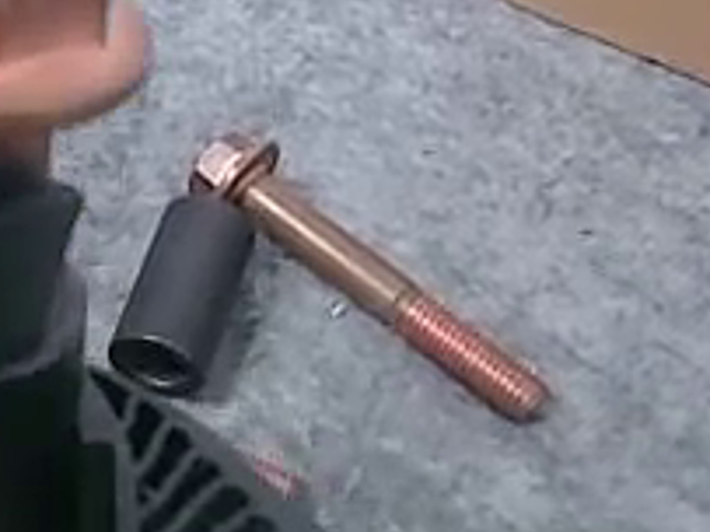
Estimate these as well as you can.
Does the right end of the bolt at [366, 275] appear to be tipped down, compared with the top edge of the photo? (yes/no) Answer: Yes
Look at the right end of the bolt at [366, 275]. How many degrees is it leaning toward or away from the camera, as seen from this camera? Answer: 11° toward the camera
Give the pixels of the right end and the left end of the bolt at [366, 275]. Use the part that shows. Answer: [539, 413] and [205, 146]
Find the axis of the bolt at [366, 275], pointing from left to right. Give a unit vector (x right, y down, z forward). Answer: [0.76, 0.62, -0.20]
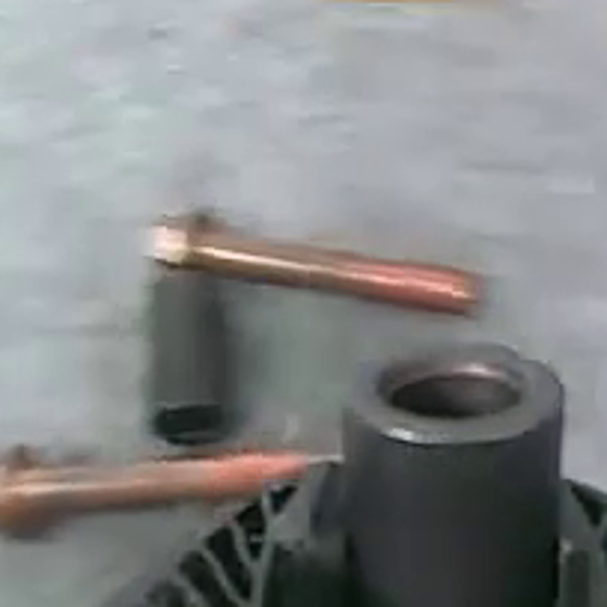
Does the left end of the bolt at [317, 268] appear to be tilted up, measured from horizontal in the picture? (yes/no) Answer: Yes
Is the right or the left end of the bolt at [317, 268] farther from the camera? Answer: The left end
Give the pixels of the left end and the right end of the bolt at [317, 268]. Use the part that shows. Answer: [150, 236] and [477, 298]
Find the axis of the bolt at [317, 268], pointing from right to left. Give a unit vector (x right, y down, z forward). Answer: [-0.91, -0.18, 0.38]
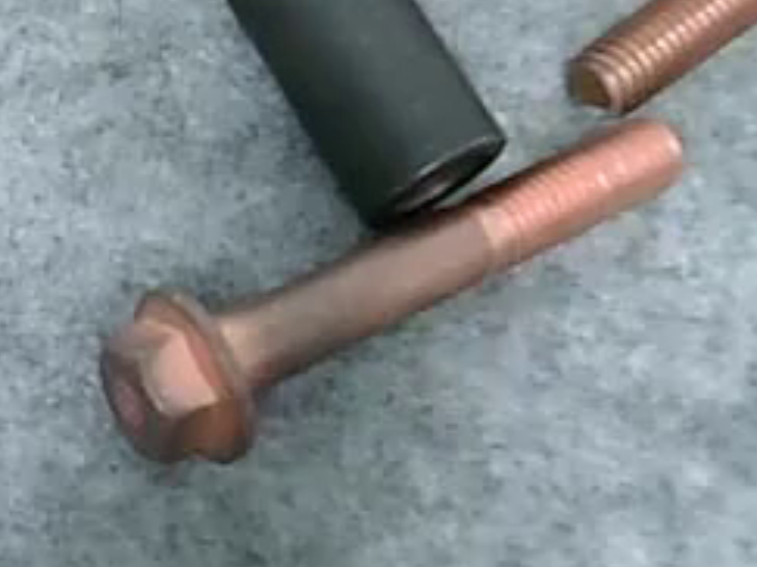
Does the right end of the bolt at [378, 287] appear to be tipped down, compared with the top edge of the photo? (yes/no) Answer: No
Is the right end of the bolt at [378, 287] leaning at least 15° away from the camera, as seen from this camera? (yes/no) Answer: Yes
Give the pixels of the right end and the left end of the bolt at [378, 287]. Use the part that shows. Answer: [680, 140] and [113, 416]
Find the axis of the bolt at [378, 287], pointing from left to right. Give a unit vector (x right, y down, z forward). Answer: [0.76, -0.37, 0.53]
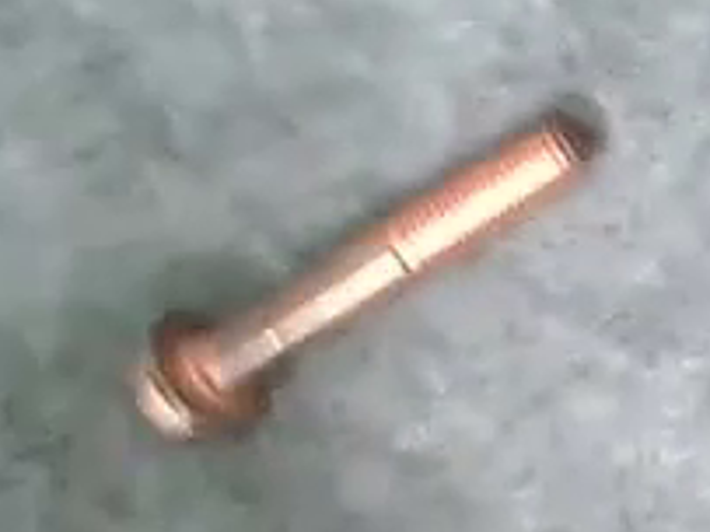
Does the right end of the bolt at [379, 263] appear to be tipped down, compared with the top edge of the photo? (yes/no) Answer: No
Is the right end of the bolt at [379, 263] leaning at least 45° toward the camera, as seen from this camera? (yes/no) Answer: No
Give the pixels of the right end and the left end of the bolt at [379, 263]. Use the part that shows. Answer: [592, 125] and [145, 416]
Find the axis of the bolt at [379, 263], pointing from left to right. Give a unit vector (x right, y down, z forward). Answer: [0.70, -0.51, -0.49]
